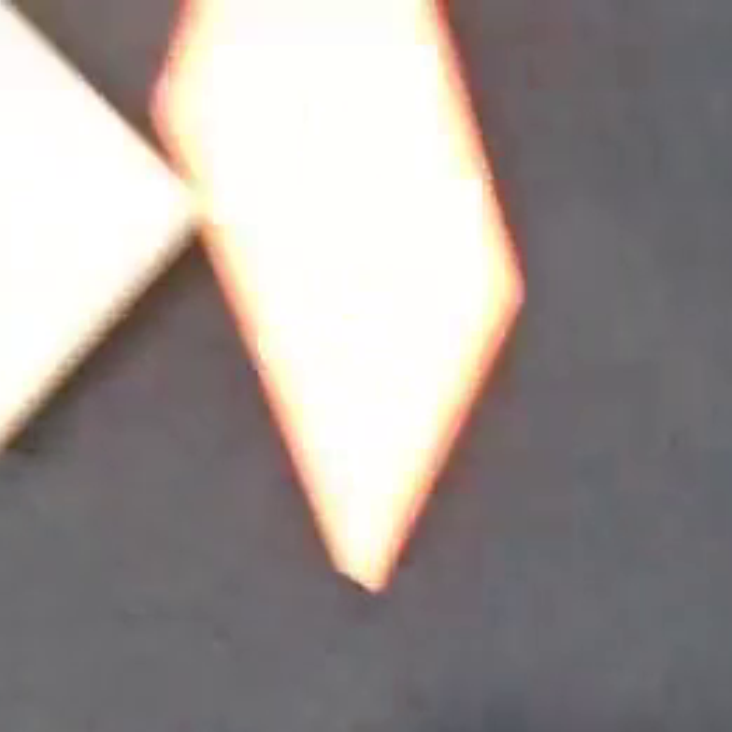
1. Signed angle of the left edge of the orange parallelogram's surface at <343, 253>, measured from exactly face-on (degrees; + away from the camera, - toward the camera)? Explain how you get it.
Normal (right, down, forward): x=0.10, y=0.12, z=-0.99
Result: -5
